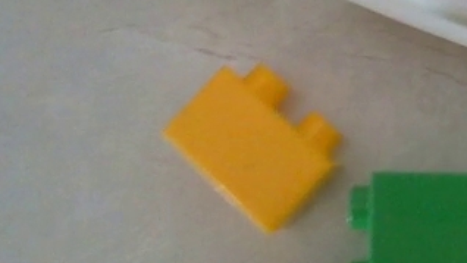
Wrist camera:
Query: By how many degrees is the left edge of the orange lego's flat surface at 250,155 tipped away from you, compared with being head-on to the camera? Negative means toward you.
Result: 15
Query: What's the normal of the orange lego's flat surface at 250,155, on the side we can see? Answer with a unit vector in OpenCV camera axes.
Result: (-0.28, -0.15, -0.95)
